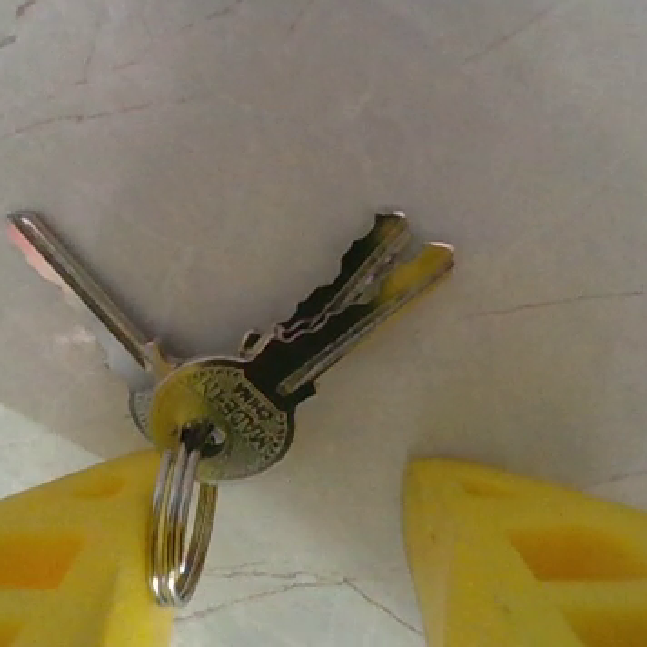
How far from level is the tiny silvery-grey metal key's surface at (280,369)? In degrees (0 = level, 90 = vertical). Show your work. Normal (right, down, forward): [0.04, 0.46, -0.89]
Up: [-0.07, 0.54, -0.84]
Result: 8°.
